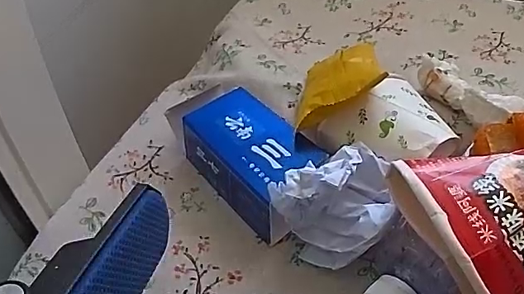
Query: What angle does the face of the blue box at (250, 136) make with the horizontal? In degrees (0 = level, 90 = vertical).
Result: 1°
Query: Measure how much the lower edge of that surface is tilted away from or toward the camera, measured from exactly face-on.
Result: toward the camera by 45°
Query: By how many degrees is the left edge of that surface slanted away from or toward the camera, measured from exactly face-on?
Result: away from the camera by 10°
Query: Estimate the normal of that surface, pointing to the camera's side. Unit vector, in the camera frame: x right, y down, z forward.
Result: [-0.11, -0.69, -0.72]
